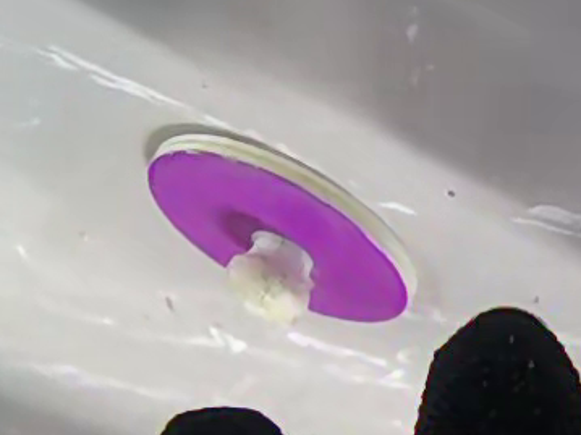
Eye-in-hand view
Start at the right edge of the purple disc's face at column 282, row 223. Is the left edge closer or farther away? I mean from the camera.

farther away

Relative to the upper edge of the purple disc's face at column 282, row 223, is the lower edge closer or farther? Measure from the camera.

farther

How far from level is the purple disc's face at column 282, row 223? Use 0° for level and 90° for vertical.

1°

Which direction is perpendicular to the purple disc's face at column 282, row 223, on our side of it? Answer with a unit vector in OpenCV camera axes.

[-0.44, 0.77, -0.46]

